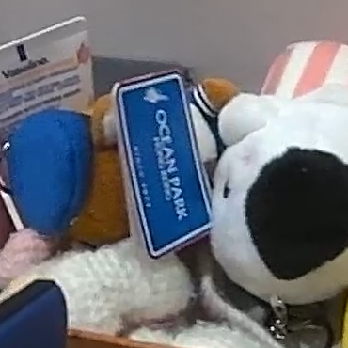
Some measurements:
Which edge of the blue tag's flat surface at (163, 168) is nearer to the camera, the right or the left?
Left
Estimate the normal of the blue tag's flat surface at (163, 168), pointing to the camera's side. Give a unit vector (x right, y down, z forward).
(0.75, -0.06, -0.66)
